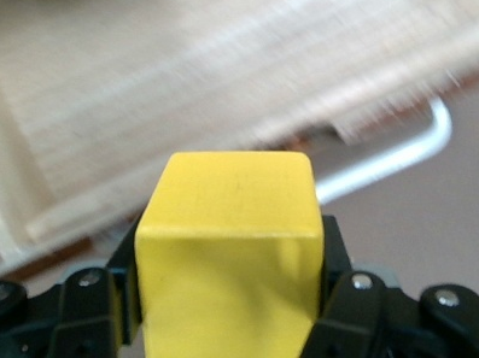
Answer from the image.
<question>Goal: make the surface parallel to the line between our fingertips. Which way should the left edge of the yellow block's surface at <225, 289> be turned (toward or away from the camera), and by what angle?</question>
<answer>0°</answer>
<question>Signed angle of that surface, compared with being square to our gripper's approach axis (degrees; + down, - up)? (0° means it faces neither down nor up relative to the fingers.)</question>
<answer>8</answer>
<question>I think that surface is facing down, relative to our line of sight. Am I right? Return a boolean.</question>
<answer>True</answer>
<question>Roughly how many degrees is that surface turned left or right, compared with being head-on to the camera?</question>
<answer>5° left</answer>
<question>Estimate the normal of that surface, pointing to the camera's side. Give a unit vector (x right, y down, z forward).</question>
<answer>(-0.05, 0.47, -0.88)</answer>
